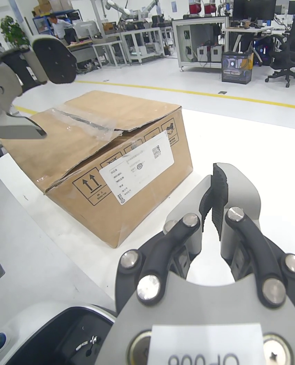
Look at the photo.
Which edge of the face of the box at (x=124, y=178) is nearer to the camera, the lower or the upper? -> Upper
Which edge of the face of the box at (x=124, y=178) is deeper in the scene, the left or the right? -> Right
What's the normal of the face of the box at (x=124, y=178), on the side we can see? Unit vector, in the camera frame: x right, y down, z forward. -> (0.62, 0.36, -0.69)
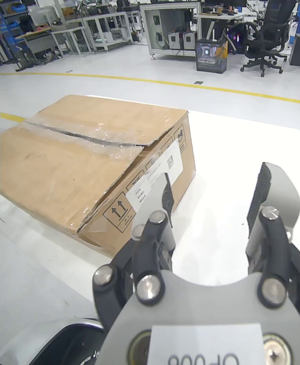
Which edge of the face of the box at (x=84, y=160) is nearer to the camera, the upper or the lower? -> Lower
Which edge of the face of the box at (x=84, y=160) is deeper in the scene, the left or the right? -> Left
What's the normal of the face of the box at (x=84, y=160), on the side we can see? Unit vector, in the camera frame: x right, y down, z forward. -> (-0.30, -0.62, -0.73)
